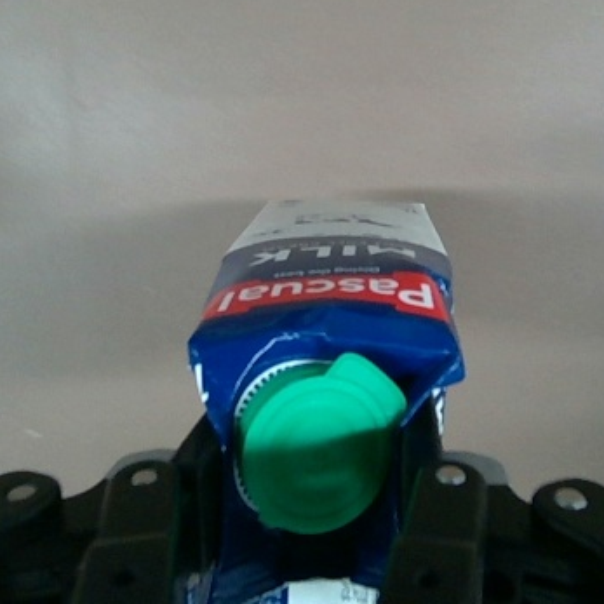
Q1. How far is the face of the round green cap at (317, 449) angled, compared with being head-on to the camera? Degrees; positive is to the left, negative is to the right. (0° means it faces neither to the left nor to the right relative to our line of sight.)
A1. -2

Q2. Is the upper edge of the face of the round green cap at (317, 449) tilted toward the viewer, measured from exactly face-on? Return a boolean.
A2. true

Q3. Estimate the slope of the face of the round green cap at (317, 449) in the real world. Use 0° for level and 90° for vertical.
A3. 10 degrees

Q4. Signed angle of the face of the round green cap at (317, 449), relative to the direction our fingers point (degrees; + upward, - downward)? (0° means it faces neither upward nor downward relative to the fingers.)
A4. 8

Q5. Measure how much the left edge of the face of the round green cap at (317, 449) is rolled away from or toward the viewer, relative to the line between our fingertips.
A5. 6 degrees toward

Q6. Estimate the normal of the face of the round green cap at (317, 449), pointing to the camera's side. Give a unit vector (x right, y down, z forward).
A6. (0.00, 0.10, -0.99)

